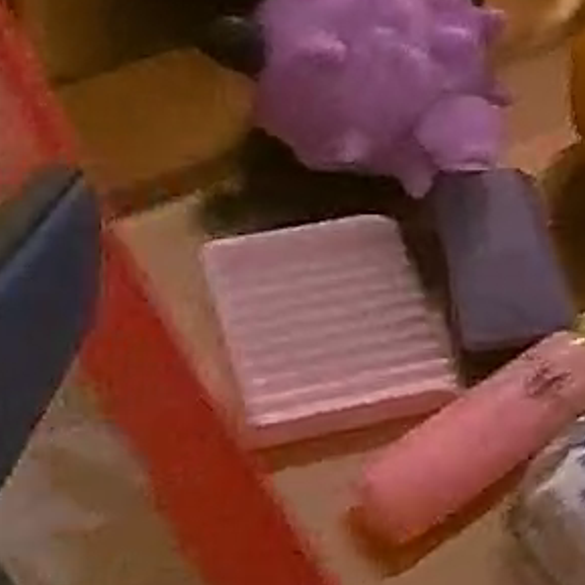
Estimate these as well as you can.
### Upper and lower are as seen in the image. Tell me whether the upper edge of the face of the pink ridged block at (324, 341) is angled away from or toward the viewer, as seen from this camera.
Away.

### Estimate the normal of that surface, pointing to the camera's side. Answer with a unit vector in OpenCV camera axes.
[0.07, -0.56, -0.83]

